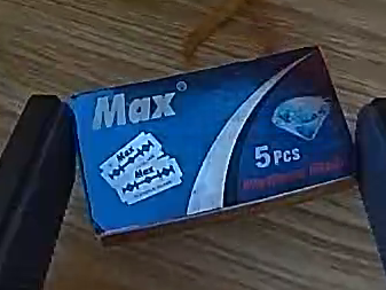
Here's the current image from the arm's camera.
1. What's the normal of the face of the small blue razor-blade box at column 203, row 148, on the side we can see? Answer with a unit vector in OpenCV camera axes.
(0.01, -0.29, -0.96)
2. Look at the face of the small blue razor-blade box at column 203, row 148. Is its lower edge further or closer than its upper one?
Closer.
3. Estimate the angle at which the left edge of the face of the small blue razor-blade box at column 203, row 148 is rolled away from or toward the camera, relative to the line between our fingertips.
2 degrees toward.
